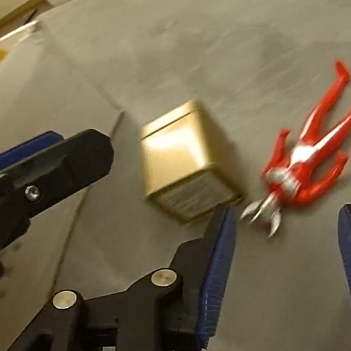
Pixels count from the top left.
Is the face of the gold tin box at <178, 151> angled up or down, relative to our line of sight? up
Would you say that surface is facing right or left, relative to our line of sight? left
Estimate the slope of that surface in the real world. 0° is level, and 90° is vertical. 1 degree
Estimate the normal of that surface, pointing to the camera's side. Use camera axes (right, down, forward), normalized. (-0.54, -0.41, -0.74)
